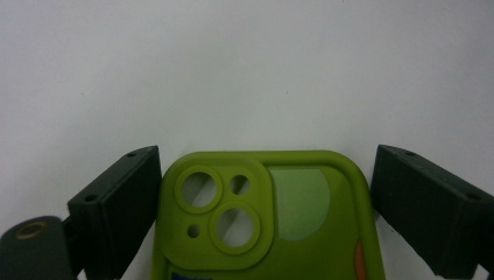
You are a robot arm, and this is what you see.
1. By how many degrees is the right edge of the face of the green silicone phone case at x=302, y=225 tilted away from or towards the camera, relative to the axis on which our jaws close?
1 degree away from the camera
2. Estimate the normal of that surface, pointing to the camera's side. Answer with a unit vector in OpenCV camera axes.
(0.02, -0.34, -0.94)
